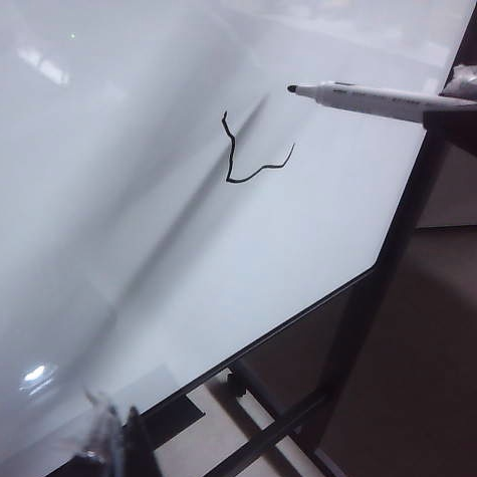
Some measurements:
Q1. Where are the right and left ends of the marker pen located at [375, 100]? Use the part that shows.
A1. [474, 112] and [287, 90]

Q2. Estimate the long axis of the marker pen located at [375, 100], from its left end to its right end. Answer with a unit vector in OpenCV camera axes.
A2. [0.80, 0.31, -0.51]

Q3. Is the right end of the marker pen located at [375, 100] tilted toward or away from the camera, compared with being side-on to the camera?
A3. Toward.

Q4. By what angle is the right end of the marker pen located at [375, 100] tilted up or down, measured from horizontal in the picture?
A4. 7° down.

